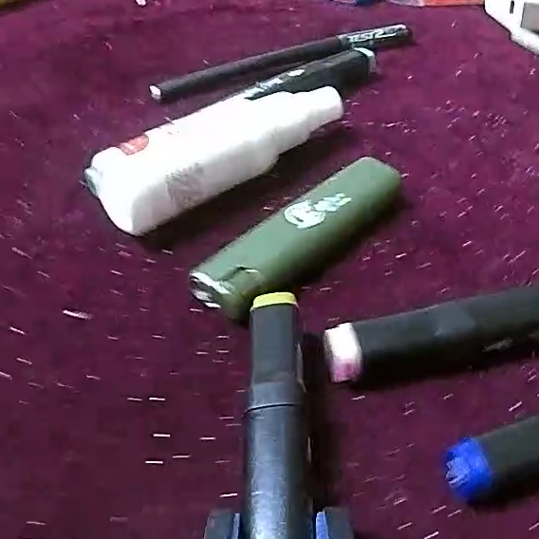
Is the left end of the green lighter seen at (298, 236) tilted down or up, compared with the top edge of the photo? down
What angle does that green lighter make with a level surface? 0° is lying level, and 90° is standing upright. 0 degrees
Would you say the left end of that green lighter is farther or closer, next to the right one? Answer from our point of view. closer
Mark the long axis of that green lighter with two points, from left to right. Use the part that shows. (199, 303) and (398, 172)
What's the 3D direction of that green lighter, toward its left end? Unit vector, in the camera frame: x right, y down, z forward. (-0.73, 0.51, -0.45)
